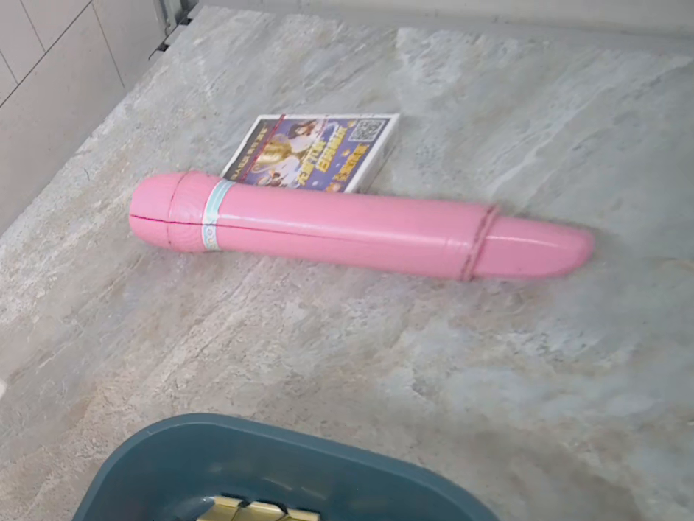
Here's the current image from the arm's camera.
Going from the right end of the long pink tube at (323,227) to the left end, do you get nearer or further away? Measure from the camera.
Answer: further away
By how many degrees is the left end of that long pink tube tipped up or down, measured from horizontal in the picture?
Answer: up by 7 deg
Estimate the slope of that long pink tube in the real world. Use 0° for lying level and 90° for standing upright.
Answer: 5 deg
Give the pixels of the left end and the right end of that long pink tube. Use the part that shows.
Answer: (131,202) and (586,261)
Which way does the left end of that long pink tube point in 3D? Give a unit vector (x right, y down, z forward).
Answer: [-0.94, -0.25, 0.23]
